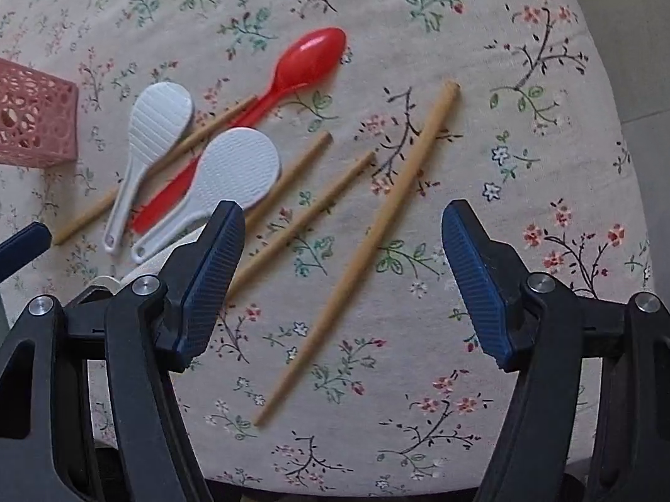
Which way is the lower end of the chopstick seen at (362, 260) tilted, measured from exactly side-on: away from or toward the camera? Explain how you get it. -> Ends: lower (257, 427); upper (453, 81)
Axis, upper to lower (right, down, forward): x=-0.44, y=0.84, z=0.32
Result: Away from the camera.
